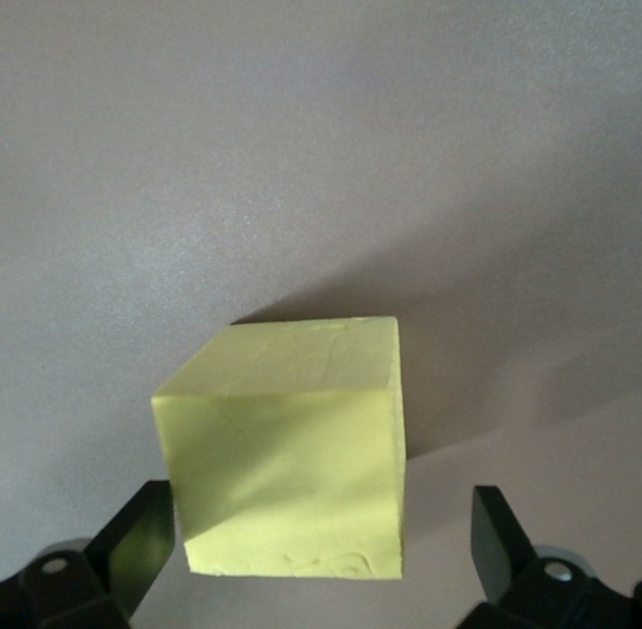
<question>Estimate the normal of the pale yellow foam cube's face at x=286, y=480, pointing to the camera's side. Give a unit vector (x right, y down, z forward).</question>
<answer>x=-0.17, y=0.28, z=-0.94</answer>
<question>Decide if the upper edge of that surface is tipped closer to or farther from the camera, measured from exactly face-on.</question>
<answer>Closer to the camera.</answer>
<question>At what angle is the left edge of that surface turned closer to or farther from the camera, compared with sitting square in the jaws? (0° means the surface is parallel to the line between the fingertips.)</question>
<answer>6° farther from the camera.</answer>
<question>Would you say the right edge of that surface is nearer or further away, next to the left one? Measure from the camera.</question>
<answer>Nearer.</answer>
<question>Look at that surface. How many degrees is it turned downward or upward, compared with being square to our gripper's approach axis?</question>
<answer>12° downward.</answer>
